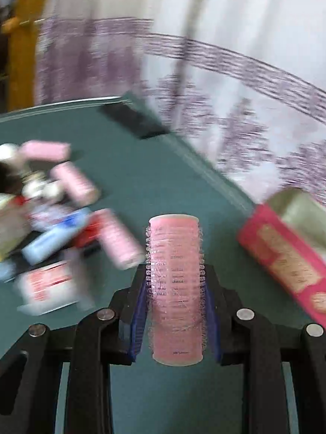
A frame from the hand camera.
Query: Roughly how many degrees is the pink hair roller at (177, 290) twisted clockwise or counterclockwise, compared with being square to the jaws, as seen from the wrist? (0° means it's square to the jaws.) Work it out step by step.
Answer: Ends: upper (173, 214); lower (181, 366)
Axis, lower to upper (right, down, forward): [-0.03, -0.97, 0.22]
Fingers: [0.04, -0.30, 0.95]
Result: 3 deg counterclockwise
